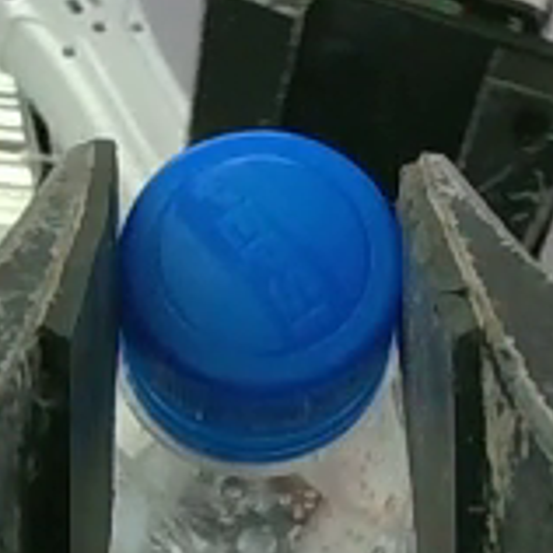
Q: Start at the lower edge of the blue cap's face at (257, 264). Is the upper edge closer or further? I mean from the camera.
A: further
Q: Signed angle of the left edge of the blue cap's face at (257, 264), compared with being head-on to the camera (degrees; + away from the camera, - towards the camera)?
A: -2
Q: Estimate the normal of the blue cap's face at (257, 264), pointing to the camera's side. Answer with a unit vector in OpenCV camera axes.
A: [0.04, -0.21, -0.98]
